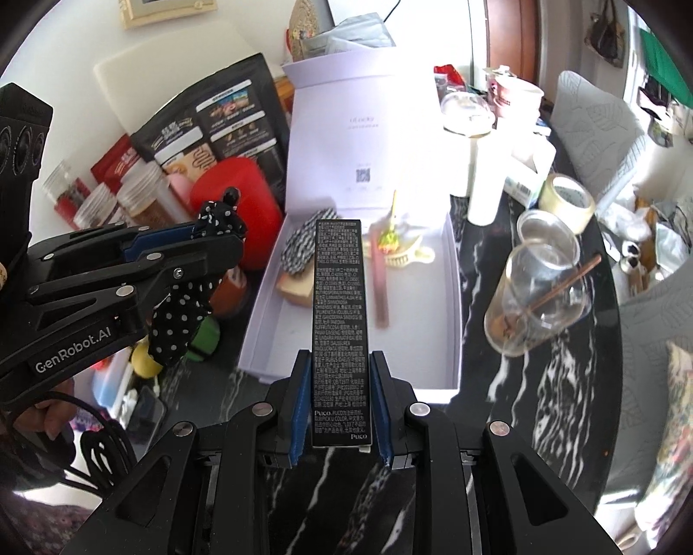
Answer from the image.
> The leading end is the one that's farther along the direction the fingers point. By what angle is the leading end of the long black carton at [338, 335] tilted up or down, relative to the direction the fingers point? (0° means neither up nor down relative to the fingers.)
50° up
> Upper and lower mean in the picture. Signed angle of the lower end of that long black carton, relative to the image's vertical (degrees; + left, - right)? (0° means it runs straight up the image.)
0
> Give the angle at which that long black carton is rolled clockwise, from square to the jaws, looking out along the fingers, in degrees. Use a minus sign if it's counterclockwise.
-1
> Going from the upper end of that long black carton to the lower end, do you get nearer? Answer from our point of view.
yes
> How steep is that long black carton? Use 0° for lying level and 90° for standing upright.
5°
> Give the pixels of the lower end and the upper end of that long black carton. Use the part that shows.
[339, 451] and [338, 219]
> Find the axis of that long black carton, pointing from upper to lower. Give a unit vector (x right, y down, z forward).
x=0.02, y=0.89, z=-0.46
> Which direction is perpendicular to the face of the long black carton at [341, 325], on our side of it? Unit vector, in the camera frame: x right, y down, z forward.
x=0.05, y=-0.46, z=-0.88
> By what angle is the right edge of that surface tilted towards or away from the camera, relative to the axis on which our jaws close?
2° away
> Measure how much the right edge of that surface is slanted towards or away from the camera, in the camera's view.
2° away
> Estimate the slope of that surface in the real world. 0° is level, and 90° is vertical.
15°
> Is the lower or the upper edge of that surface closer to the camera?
lower
